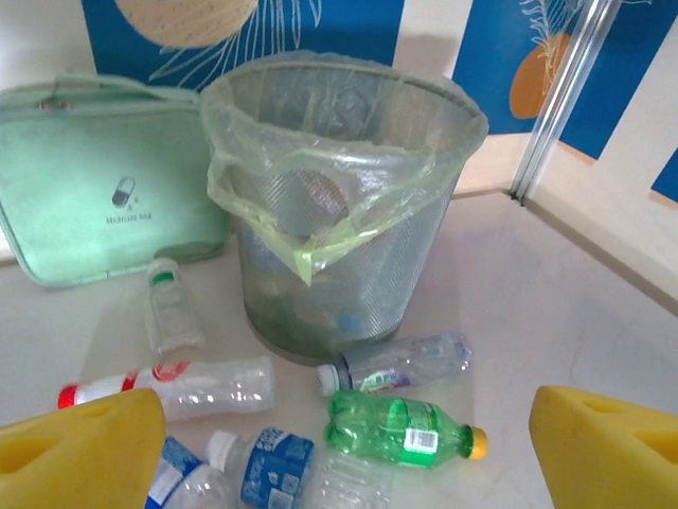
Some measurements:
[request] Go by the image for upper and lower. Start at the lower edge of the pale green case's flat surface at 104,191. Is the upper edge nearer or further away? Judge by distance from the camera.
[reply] Nearer
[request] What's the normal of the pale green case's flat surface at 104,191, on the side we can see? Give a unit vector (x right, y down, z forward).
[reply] (0.46, 0.57, -0.68)
